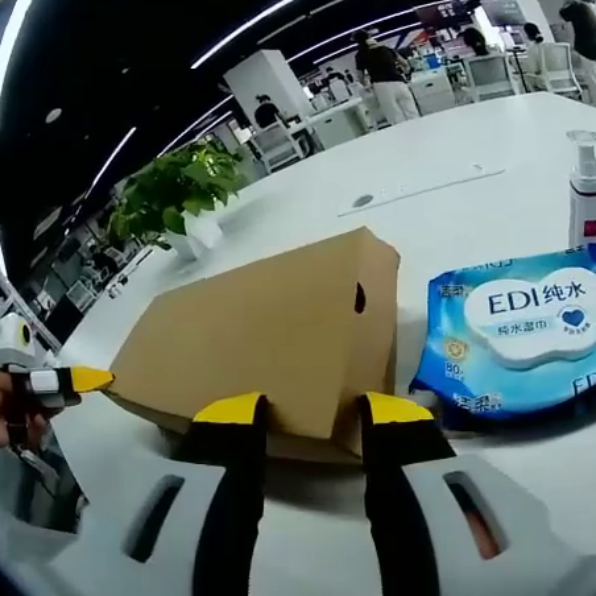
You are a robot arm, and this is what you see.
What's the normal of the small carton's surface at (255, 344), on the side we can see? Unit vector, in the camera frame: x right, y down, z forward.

[-0.51, -0.60, -0.61]

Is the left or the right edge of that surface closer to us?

The right edge.

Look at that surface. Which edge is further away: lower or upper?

The upper edge.

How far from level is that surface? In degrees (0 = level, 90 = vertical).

6 degrees.

